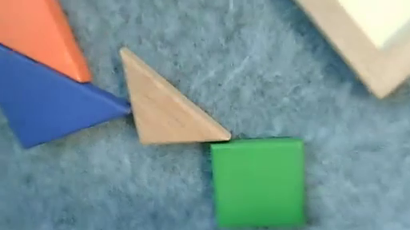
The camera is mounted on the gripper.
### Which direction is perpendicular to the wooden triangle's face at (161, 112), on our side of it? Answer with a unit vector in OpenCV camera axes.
[-0.18, 0.19, -0.96]

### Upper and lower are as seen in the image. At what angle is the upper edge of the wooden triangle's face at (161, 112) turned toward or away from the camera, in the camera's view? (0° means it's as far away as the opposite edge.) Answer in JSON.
{"direction": "toward", "degrees": 12}

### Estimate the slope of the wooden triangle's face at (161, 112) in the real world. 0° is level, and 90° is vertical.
1 deg

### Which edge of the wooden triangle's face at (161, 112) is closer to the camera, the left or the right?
The right edge

